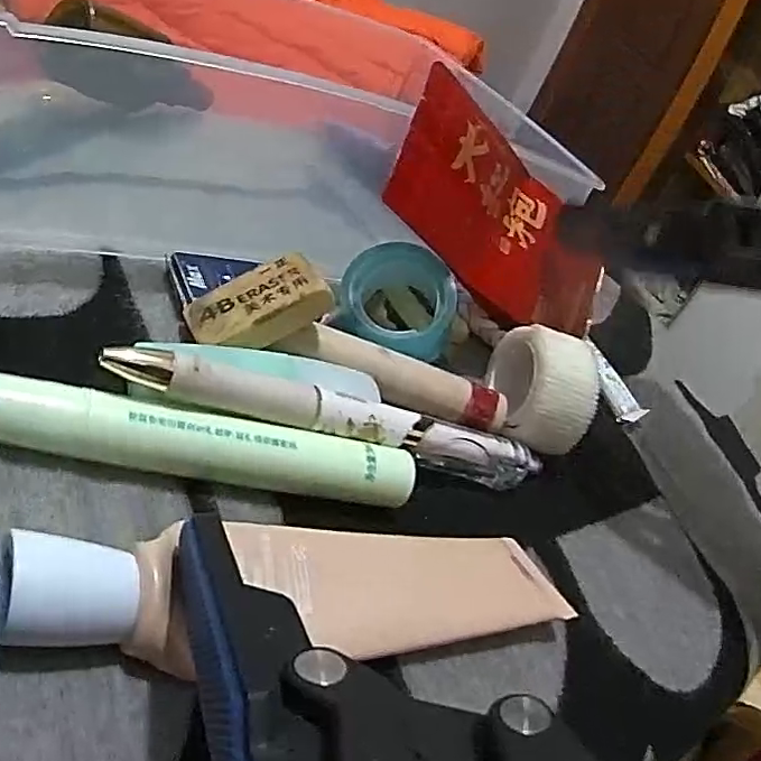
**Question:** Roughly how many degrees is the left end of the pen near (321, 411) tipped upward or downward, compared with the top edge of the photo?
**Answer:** 15 deg up

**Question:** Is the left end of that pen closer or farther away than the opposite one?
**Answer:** closer

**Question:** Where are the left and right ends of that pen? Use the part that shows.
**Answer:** (100, 354) and (539, 469)

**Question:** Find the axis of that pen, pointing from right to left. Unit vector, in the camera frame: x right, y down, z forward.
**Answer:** (-0.78, -0.23, -0.58)

